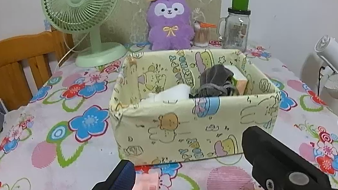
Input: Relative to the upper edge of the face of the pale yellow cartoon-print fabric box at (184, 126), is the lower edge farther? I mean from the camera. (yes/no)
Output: Yes
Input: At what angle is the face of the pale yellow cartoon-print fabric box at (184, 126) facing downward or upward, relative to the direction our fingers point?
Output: 23 degrees down
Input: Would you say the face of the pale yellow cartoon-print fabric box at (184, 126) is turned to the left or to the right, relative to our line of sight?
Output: Right
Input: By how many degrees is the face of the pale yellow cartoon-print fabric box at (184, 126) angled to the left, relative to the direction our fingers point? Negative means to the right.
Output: -15
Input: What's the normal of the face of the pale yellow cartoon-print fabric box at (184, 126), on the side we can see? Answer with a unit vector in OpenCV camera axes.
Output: x=0.09, y=0.55, z=-0.83
